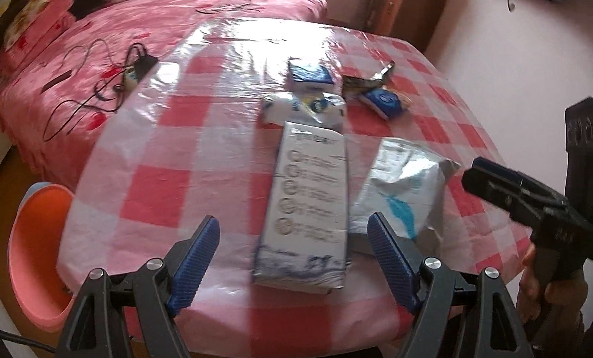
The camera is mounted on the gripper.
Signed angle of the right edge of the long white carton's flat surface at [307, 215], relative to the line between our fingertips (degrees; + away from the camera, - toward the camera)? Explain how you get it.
Normal (right, down, forward): [0.25, -0.53, -0.81]
Line between the fingertips: [1.00, 0.00, 0.03]
Result: 13
